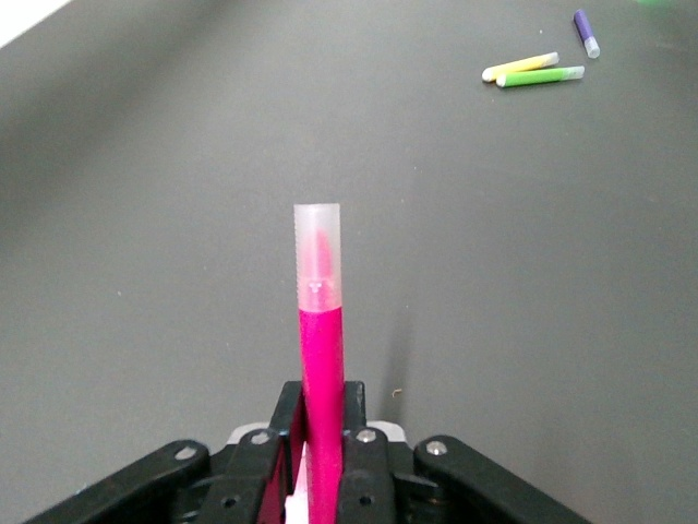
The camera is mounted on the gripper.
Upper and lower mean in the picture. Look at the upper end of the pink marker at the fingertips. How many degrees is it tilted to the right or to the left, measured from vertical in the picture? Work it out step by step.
Ends: upper (315,205); lower (328,523)
Result: 2 degrees to the left.
